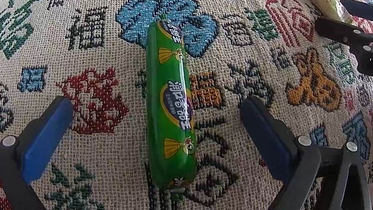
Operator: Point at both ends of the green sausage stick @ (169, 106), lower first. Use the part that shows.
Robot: (173, 192) and (163, 18)
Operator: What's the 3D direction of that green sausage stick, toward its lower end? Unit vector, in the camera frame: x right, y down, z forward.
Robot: (0.09, 0.97, -0.22)
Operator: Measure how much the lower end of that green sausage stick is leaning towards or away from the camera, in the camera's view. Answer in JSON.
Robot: {"direction": "towards", "degrees": 16}
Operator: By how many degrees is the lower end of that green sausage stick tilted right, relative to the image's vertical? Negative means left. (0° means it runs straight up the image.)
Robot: 3
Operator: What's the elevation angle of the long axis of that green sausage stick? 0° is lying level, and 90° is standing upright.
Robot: 2 degrees
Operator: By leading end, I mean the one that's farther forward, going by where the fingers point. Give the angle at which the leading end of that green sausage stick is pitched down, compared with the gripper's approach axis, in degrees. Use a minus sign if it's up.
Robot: -43
